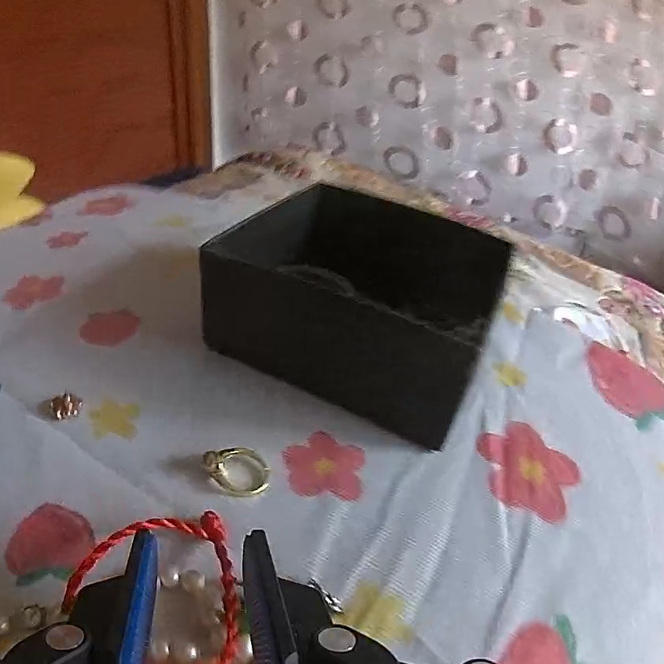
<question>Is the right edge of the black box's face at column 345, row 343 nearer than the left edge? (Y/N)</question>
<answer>Y</answer>
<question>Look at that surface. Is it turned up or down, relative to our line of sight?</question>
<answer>Down</answer>
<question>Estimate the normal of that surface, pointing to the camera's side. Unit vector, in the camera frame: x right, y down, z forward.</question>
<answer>(-0.43, 0.47, -0.77)</answer>
